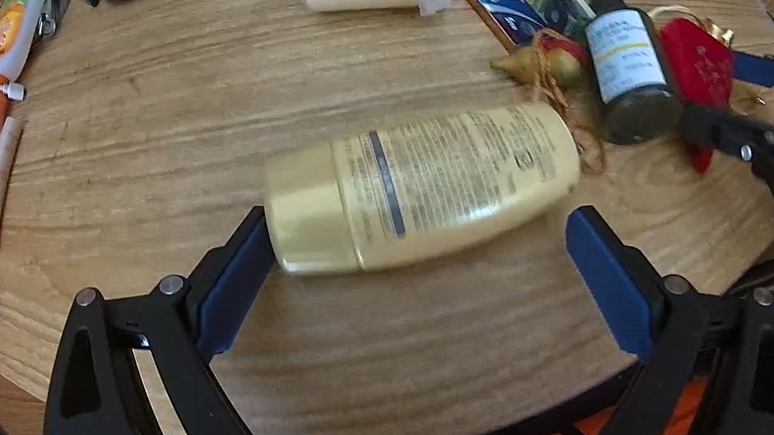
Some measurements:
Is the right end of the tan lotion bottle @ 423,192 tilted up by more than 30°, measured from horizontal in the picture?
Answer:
Nope.
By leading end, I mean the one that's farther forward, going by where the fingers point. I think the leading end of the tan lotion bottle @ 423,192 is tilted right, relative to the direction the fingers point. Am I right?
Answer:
Yep.
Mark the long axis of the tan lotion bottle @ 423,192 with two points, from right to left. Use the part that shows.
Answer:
575,145 and 268,228
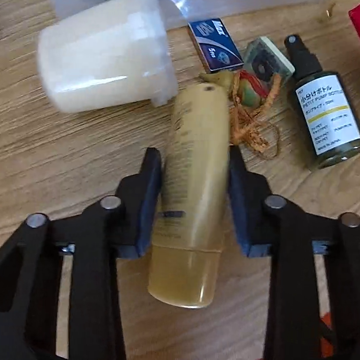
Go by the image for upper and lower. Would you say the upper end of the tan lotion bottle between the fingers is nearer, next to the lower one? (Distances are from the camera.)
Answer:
Nope.
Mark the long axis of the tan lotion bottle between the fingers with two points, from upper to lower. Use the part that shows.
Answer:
207,83 and 178,306
